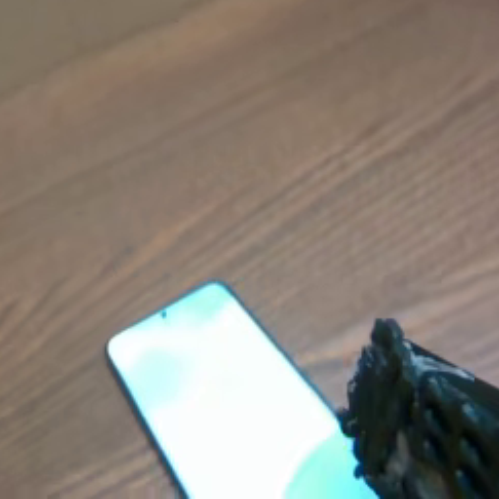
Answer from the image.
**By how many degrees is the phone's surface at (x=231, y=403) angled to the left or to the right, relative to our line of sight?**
11 deg left.

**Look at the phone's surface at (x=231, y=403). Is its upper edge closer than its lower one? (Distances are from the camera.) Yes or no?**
No.

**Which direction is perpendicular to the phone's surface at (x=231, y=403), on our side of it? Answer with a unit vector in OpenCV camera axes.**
x=-0.16, y=-0.67, z=-0.73

